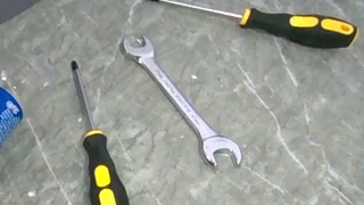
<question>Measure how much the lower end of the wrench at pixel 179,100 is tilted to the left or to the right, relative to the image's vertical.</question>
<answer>38 deg right</answer>
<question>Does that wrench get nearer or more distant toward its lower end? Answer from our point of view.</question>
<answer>Nearer</answer>
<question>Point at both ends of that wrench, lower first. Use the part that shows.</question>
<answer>233,169 and 127,35</answer>
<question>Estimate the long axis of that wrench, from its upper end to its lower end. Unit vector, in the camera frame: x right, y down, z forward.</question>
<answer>[0.54, 0.75, -0.37]</answer>
